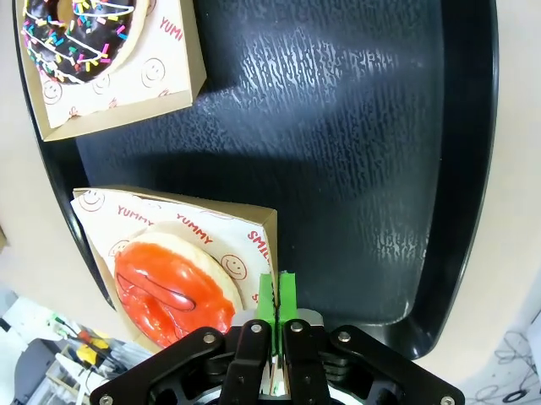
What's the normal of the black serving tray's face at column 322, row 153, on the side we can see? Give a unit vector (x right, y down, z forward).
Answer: (-0.25, 0.48, -0.84)
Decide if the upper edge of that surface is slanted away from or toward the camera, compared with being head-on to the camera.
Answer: toward the camera
